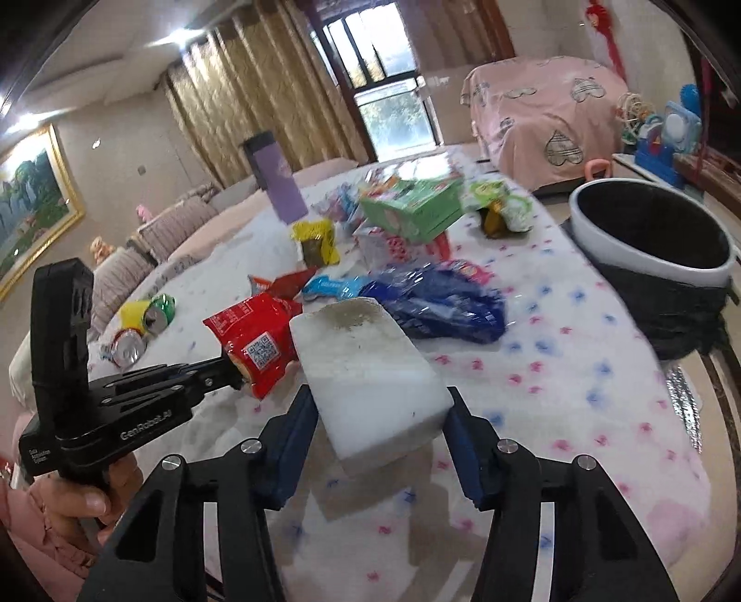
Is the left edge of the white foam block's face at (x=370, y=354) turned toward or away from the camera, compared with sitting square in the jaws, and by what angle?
away by 1°
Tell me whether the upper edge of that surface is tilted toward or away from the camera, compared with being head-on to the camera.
away
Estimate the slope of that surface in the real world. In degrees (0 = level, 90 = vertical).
18°
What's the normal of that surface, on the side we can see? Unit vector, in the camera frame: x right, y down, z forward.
[-0.02, -0.78, -0.63]
